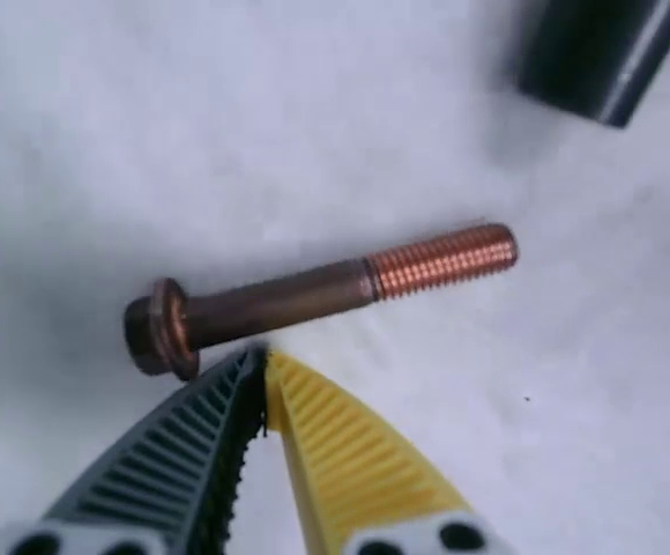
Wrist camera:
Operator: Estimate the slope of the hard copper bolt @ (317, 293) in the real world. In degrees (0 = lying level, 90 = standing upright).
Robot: 0°
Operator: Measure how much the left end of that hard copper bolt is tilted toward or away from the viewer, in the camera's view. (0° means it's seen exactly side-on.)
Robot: Away from the viewer by 5°
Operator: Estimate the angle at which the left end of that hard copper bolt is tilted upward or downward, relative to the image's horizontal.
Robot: Downward by 15°
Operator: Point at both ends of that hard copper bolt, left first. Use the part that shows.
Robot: (126, 343) and (516, 241)
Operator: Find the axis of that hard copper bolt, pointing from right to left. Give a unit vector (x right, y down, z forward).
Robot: (-0.97, 0.25, 0.03)
